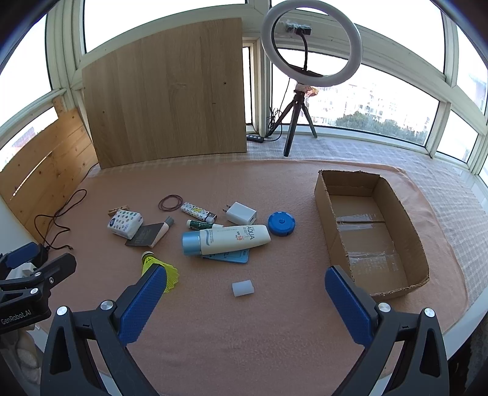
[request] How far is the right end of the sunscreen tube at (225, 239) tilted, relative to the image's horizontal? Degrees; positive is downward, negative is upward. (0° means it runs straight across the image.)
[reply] -9
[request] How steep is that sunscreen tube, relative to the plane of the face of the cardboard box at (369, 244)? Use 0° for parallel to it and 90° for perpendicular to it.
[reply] 8°.
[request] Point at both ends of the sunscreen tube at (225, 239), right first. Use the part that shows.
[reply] (269, 232) and (182, 246)
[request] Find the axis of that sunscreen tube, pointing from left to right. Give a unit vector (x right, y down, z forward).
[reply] [0.96, -0.12, 0.24]
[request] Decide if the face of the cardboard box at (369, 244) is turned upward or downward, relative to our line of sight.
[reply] Up.
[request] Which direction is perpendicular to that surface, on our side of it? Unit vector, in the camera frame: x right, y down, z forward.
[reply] [-0.05, -0.72, -0.69]
